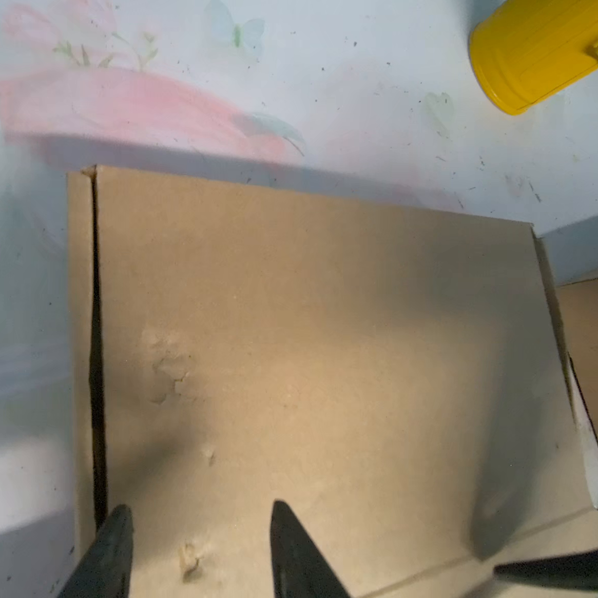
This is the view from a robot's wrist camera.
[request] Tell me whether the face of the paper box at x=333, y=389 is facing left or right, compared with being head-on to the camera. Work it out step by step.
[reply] Normal (right, down, forward): x=0.59, y=-0.19, z=-0.79
Result: right
